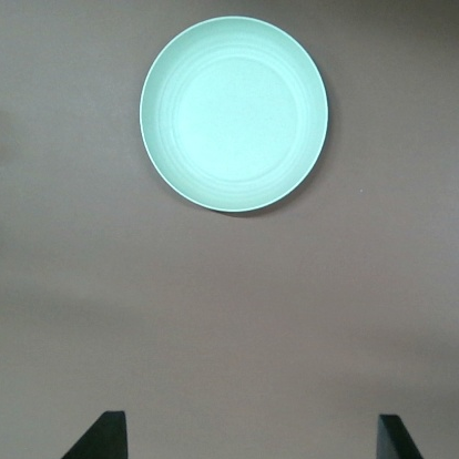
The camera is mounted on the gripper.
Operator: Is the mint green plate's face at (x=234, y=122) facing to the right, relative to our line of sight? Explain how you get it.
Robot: Normal (right, down, forward): (-0.17, 0.04, -0.99)
Result: Nope
